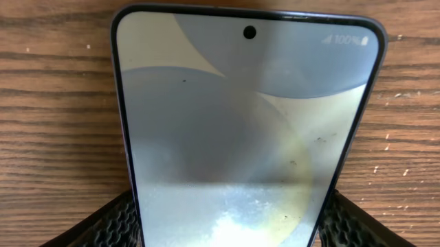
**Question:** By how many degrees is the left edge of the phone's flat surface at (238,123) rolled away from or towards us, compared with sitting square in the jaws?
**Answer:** 0 deg.

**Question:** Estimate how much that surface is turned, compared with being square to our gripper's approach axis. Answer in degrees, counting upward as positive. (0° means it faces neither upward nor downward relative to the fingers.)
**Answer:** -3

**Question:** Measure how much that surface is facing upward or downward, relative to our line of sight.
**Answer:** Downward by 29 deg.

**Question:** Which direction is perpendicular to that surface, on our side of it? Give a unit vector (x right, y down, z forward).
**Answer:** [0.00, 0.48, -0.88]

